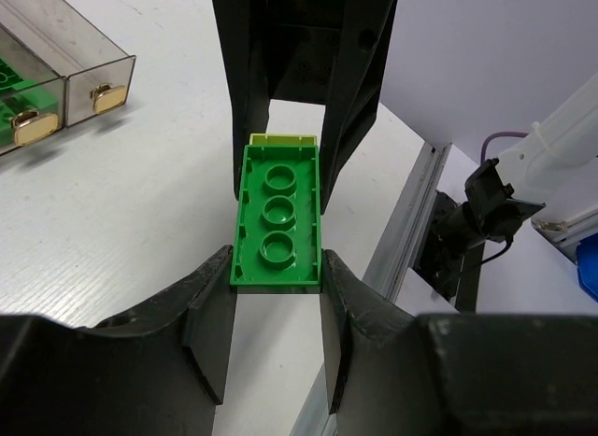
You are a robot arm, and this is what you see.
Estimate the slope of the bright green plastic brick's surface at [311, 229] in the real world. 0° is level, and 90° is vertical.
28°
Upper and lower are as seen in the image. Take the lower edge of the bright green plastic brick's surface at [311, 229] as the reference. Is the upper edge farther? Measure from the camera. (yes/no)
yes
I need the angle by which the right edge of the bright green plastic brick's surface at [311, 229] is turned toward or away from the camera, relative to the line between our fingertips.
0°
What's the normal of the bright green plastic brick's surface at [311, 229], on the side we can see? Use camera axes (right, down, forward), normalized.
(0.02, -0.52, -0.85)
